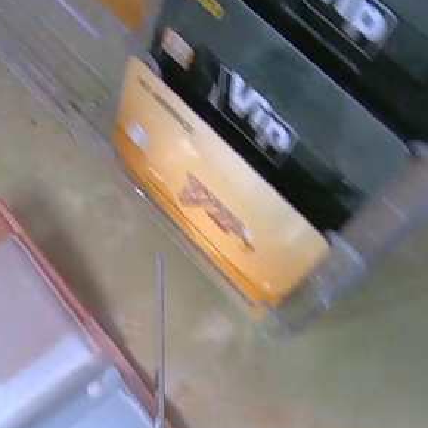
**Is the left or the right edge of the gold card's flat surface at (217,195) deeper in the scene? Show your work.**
Normal (right, down, forward): [-0.67, 0.48, -0.58]
Result: left

